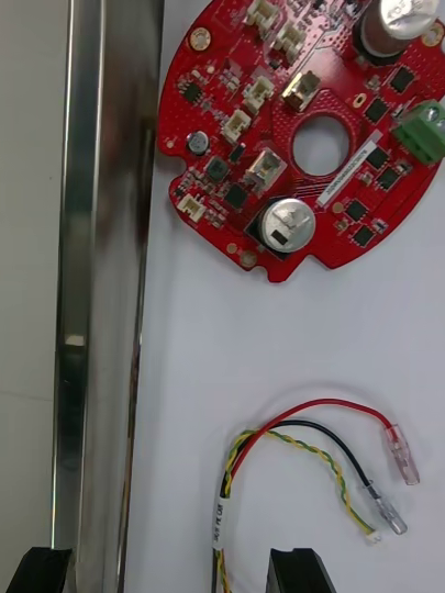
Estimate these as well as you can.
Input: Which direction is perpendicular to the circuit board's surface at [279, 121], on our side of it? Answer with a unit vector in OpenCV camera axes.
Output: [0.05, 0.18, -0.98]
